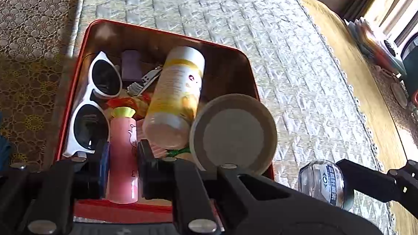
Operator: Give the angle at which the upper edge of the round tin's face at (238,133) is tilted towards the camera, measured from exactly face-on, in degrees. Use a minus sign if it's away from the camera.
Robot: -4
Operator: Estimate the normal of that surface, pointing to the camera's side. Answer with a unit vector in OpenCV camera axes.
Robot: (-0.02, -0.13, -0.99)
